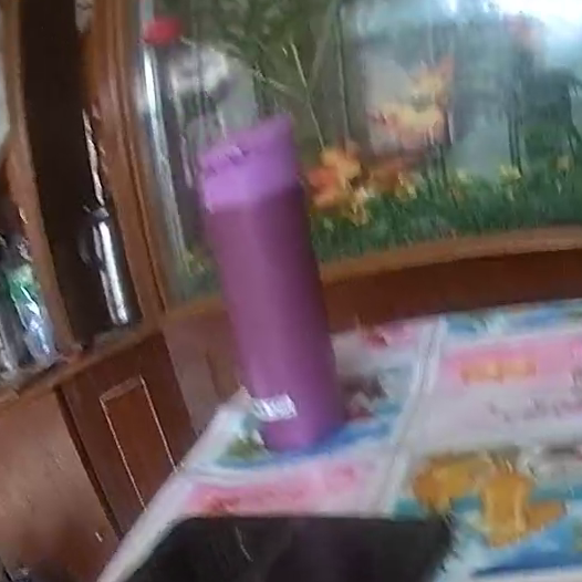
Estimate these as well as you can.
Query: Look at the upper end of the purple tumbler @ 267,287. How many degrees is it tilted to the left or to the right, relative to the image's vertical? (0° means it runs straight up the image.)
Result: To the left by 11 degrees
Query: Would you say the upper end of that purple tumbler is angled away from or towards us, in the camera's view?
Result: Towards us
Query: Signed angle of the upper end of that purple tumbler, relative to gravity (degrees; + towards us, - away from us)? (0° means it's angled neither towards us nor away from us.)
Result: 0
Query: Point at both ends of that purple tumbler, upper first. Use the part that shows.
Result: 242,126 and 304,449
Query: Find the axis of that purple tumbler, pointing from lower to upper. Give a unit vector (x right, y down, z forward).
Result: (-0.23, -0.96, -0.16)
